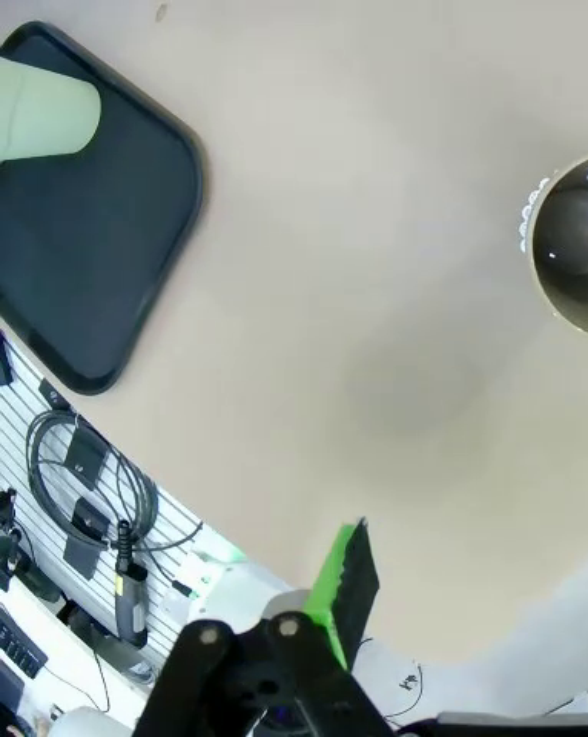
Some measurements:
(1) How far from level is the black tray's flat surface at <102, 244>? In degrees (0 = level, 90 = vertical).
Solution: 0 degrees
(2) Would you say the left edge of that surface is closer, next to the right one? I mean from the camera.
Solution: no
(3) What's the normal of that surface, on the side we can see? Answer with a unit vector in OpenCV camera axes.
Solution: x=-0.35, y=0.29, z=-0.89
